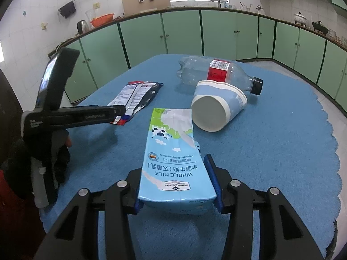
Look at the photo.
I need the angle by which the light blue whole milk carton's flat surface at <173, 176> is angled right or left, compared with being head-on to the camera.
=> Right by 5 degrees
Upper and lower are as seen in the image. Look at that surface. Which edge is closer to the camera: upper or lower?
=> The lower edge
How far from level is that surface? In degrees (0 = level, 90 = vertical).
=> 22 degrees
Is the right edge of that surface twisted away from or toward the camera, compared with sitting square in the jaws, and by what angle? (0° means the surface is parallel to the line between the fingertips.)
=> Away from the camera by 5 degrees
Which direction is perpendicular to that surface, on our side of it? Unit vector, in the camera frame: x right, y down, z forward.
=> (0.07, -0.89, -0.46)
